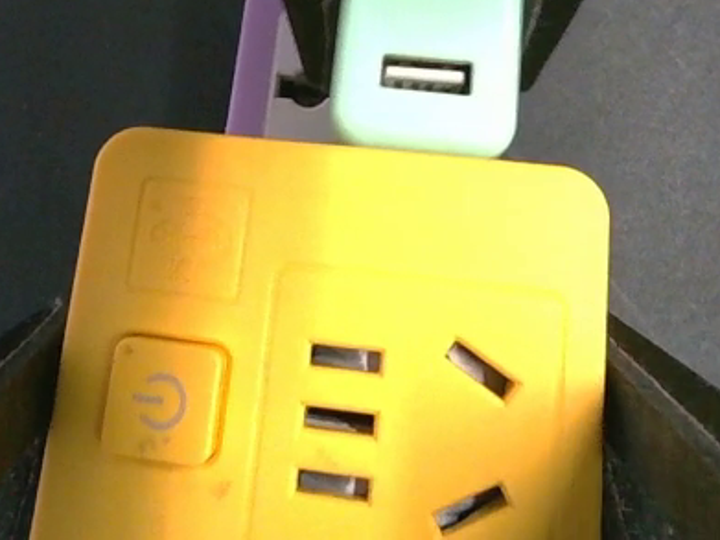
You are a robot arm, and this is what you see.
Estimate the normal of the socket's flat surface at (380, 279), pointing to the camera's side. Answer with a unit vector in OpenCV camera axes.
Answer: x=-0.02, y=-0.04, z=-1.00
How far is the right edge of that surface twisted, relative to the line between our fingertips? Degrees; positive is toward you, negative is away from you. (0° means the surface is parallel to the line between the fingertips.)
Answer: 3
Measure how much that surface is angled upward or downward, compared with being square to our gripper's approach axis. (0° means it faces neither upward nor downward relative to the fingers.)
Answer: Upward by 41 deg
